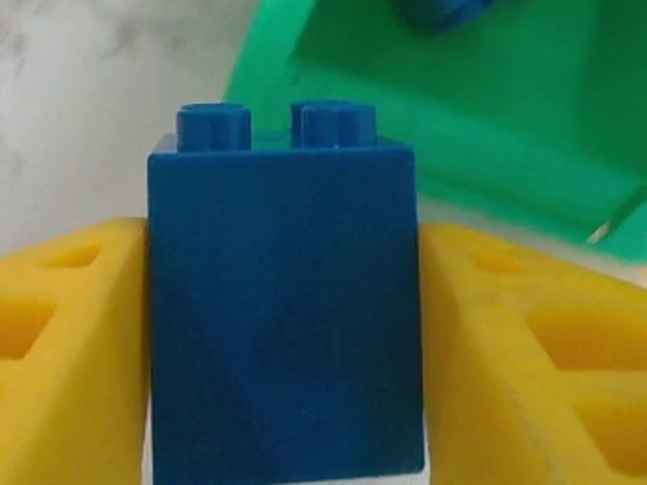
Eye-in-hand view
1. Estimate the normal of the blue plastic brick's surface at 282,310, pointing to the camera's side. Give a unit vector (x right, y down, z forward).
(0.10, 0.21, -0.97)
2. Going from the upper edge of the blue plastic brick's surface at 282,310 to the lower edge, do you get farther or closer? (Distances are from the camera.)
farther
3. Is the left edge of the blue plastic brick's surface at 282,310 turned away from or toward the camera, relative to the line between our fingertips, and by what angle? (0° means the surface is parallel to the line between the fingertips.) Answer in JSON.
{"direction": "toward", "degrees": 4}
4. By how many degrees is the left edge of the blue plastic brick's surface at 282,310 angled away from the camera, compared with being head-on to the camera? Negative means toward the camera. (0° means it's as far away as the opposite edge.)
-3
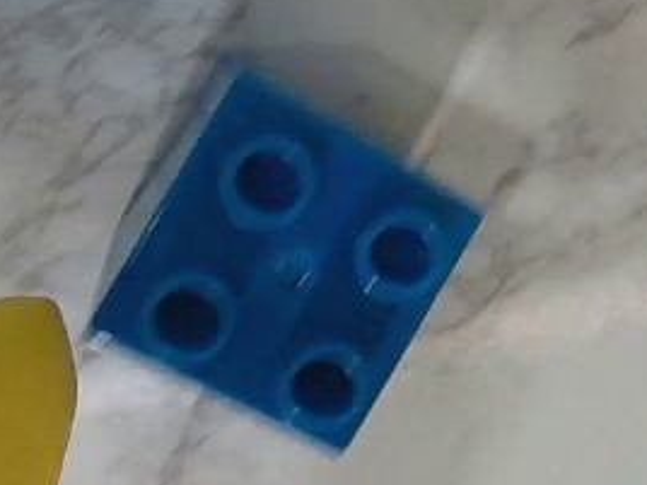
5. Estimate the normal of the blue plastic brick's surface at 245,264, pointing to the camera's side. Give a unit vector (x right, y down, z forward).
(0.06, 0.25, -0.97)
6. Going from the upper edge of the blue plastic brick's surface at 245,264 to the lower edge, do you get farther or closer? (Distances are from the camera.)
farther
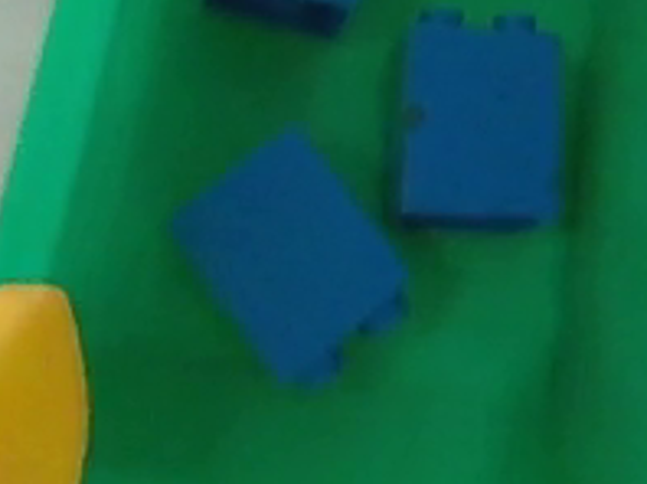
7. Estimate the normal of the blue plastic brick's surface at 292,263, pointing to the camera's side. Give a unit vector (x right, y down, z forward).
(0.07, -0.07, -0.99)
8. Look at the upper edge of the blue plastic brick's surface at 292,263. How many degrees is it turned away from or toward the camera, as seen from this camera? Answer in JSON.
{"direction": "away", "degrees": 3}
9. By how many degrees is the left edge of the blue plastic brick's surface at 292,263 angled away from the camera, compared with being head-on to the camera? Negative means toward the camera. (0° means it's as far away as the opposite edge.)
-3
